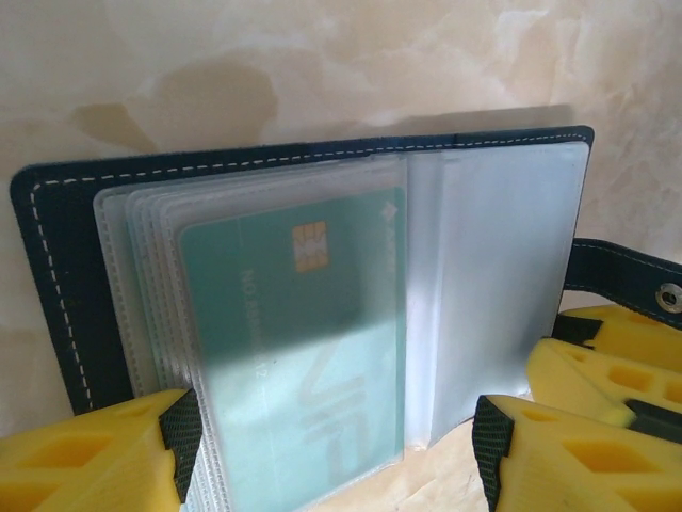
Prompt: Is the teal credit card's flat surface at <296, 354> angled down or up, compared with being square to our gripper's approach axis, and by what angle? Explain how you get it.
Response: Normal (right, down, forward): (0.49, 0.30, -0.82)
Fingers: (-0.01, -0.43, 0.90)
Result: 6° up

